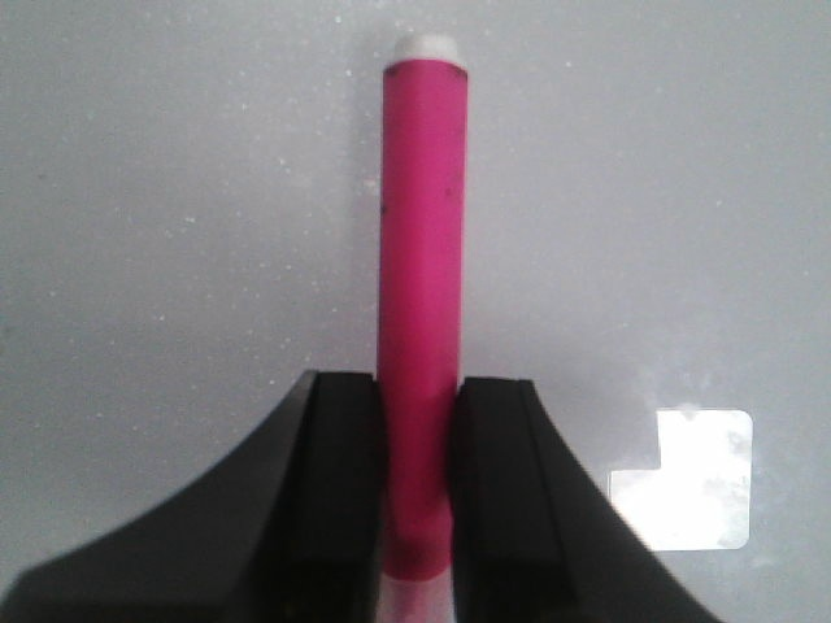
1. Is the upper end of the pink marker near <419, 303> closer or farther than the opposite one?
closer
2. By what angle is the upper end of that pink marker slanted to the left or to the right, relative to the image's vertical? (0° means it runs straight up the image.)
to the right by 1 degree
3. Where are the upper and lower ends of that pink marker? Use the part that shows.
<425, 35> and <414, 579>
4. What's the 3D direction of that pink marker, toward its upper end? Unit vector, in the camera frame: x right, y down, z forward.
x=0.02, y=-0.99, z=-0.13
